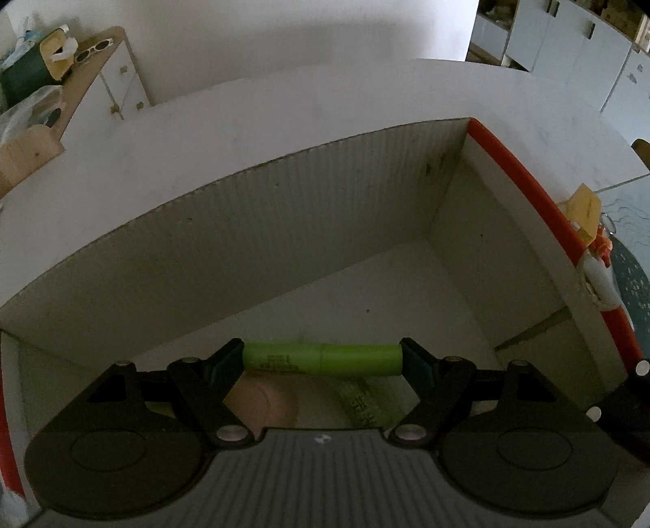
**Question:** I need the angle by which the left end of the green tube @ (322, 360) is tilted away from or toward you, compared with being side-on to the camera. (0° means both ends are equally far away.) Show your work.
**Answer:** Ends: left (242, 354); right (402, 361)
Axis, right to left (right, down, forward): [-1.00, -0.01, 0.10]
Result: 6° away

